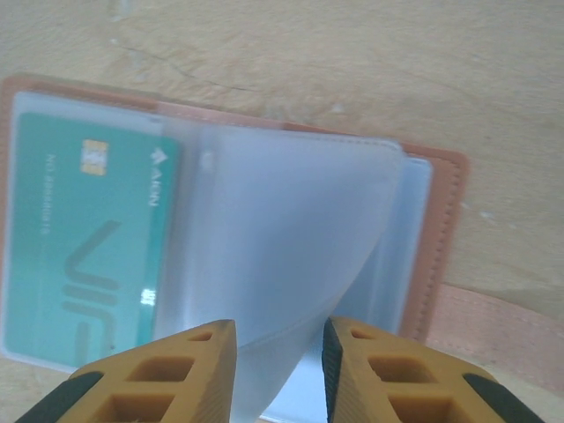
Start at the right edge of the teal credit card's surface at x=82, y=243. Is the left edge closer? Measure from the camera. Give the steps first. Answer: Normal (right, down, forward): [-0.12, 0.12, -0.98]
Result: Nope
